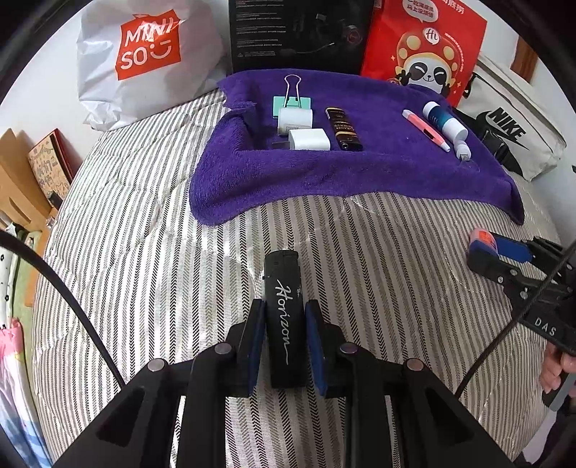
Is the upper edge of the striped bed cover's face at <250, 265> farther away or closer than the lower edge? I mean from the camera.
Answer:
Farther away.
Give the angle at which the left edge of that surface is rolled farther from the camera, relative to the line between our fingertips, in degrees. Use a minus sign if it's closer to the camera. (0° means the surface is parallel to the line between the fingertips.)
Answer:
-1
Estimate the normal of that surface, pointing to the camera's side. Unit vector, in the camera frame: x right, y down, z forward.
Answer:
[0.05, -0.52, -0.85]
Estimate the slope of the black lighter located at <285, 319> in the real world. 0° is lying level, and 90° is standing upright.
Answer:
2 degrees.
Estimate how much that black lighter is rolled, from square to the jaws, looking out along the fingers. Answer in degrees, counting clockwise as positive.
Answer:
-5
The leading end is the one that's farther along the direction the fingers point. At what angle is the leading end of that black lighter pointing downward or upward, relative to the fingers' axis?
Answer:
Upward by 50 degrees.
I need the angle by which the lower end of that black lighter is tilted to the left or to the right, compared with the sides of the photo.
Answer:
To the right by 4 degrees.
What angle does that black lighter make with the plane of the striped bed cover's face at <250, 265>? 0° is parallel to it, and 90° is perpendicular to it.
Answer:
2 degrees.
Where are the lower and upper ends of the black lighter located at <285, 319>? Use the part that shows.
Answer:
<290, 388> and <280, 250>
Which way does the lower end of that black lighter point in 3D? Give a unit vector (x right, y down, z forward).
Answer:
[0.08, 0.87, -0.48]
